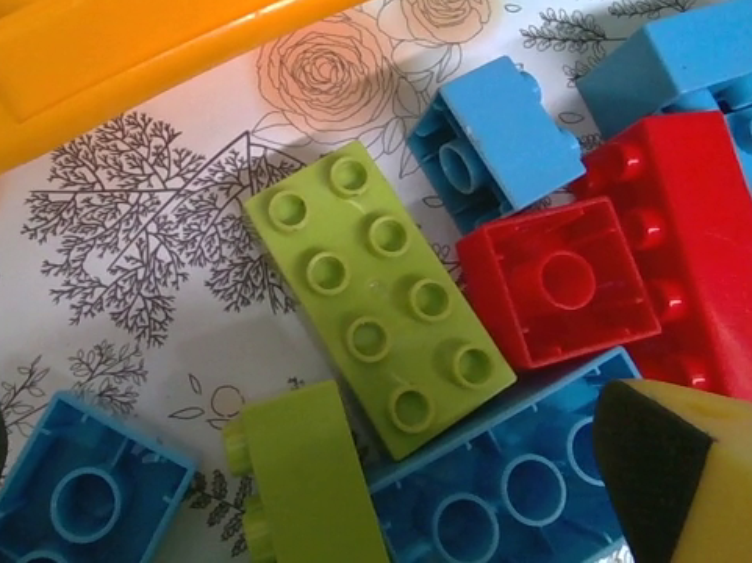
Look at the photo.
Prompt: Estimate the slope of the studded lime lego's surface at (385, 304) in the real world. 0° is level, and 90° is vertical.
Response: 3 degrees

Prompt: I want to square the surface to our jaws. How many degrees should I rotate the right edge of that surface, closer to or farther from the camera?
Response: Turn it closer to the camera by 1 degree

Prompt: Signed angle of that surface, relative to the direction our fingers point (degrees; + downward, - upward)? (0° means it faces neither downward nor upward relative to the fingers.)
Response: -43

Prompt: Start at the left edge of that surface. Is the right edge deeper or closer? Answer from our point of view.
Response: Deeper

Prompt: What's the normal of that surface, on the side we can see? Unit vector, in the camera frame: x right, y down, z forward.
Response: (0.15, -0.14, -0.98)

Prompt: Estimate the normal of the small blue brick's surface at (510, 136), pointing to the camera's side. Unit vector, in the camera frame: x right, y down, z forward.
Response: (0.19, -0.15, -0.97)

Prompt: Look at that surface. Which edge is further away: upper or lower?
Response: Upper

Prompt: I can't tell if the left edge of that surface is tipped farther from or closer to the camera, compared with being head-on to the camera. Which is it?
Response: Closer

